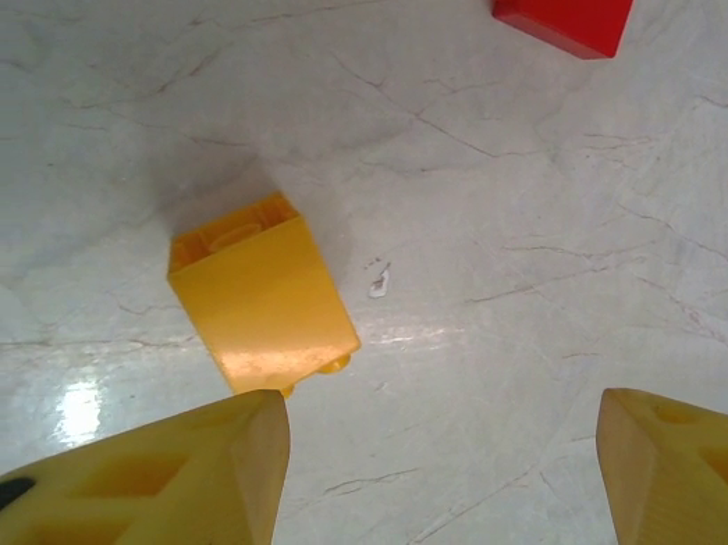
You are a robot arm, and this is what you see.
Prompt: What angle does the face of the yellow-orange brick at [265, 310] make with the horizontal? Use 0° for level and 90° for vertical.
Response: 1 degree

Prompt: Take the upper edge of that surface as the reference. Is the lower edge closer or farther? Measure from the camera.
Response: Farther

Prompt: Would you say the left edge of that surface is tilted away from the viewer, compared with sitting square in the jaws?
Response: Nope

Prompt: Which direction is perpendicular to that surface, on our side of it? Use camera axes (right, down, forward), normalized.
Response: (0.29, 0.30, -0.91)

